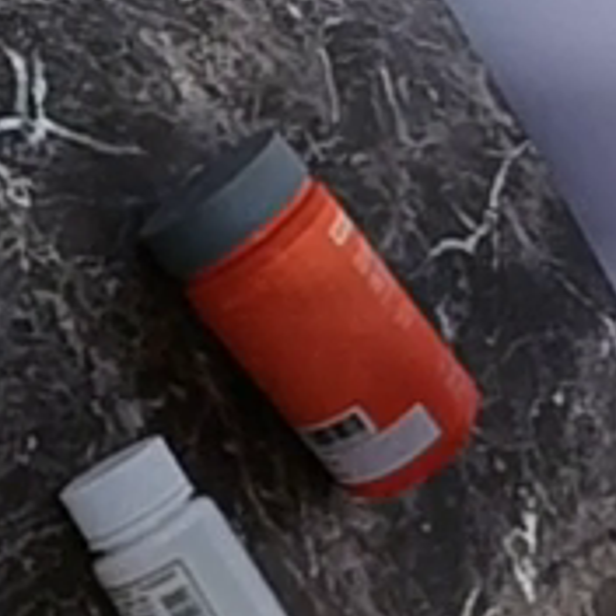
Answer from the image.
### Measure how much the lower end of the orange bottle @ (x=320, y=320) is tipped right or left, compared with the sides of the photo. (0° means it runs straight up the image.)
37° right

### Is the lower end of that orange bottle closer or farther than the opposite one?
farther

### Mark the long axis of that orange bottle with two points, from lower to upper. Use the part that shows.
(x=435, y=473) and (x=206, y=167)

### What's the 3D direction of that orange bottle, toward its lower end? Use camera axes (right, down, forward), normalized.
(0.58, 0.77, 0.28)

